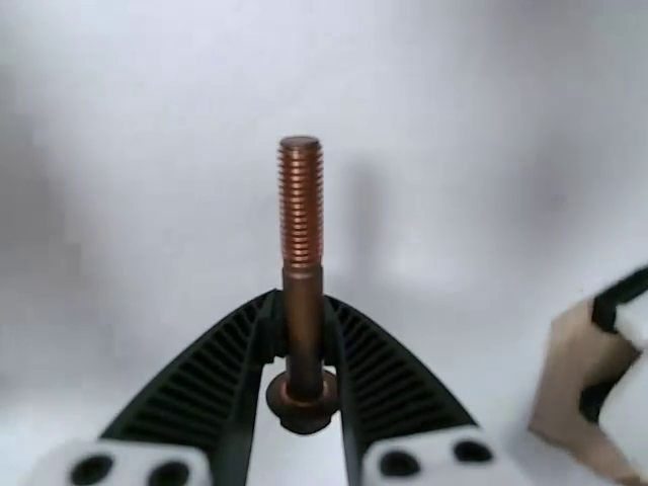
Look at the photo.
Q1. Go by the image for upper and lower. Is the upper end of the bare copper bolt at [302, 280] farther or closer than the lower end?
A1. Closer

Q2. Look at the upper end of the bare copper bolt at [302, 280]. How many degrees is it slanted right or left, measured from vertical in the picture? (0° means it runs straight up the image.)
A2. 0°

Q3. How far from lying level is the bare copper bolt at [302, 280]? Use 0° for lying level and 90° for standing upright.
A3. 5°

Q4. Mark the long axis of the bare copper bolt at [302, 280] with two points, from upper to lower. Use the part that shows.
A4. [301, 136] and [303, 433]

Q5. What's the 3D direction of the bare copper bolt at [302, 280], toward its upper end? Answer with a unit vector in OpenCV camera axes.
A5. (0.01, -0.92, -0.39)

